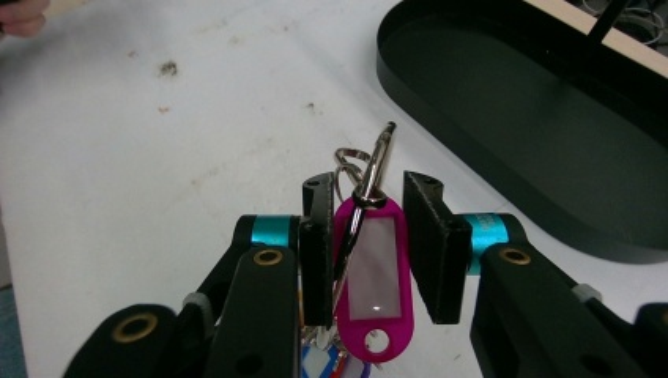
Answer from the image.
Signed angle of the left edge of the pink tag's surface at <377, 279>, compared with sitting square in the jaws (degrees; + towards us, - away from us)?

-4

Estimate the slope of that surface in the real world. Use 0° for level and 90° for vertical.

19°

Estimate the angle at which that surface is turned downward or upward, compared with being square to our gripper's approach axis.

Up by 28°

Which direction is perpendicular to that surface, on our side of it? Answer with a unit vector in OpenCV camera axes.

(-0.07, -0.18, -0.98)

